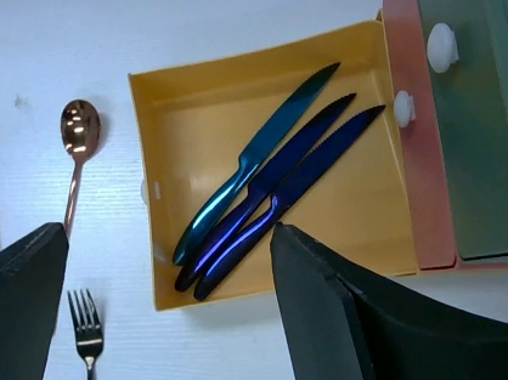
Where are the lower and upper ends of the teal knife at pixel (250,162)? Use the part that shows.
(173,260) and (331,57)

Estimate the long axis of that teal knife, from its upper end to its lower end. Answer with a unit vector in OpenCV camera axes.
(-0.60, 0.78, -0.16)

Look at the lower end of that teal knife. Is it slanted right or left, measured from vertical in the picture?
left

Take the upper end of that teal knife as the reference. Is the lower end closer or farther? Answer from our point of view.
closer

